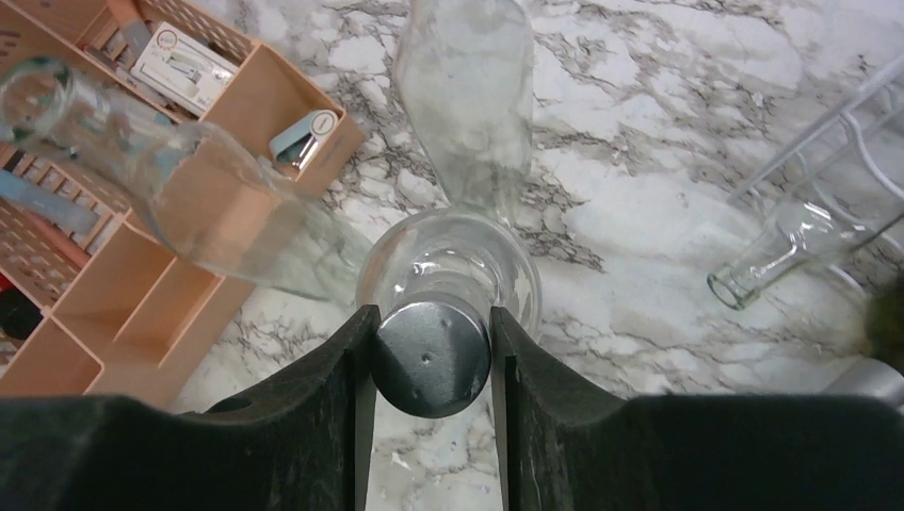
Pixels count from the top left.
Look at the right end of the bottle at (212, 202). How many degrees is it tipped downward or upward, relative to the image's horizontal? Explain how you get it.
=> Ends: right (356, 296); left (9, 70)
Result: down by 33 deg
